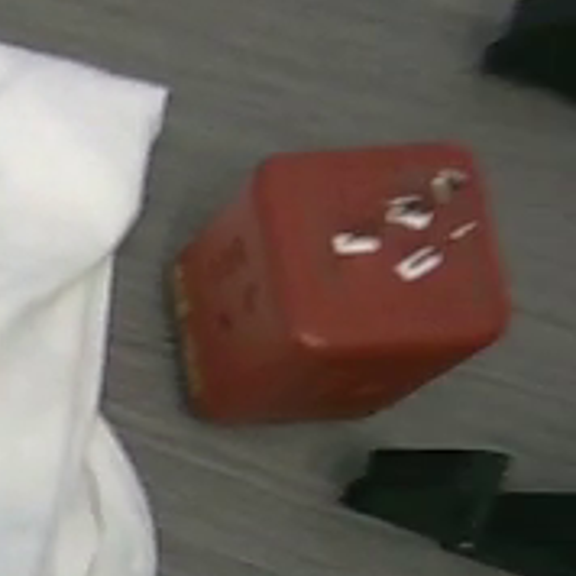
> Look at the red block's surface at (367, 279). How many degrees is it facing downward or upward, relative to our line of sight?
Upward by 26°
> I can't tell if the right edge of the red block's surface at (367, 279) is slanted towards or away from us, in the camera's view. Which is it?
Away from us
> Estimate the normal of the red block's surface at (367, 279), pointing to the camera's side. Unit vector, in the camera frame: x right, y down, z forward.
x=0.39, y=-0.40, z=-0.83
